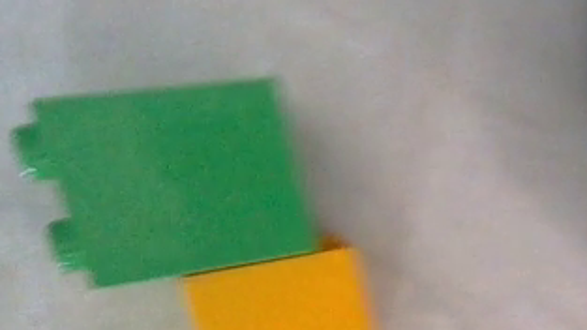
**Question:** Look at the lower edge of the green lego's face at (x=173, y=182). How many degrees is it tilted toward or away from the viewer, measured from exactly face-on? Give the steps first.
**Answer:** Normal (right, down, forward): (0.02, -0.03, -1.00)
Result: 0°

